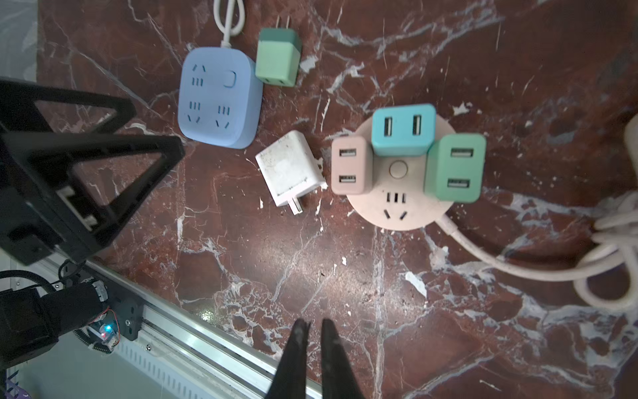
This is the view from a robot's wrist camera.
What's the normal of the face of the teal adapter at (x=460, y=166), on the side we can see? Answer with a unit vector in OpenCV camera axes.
x=-0.30, y=0.07, z=-0.95
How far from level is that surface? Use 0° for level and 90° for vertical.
0 deg
